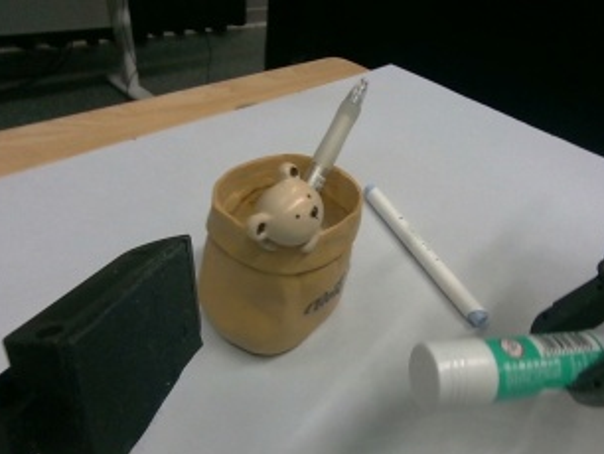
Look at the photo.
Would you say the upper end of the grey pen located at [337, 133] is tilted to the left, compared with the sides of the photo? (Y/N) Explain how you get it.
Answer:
Ends: upper [365, 79]; lower [311, 186]
Result: N
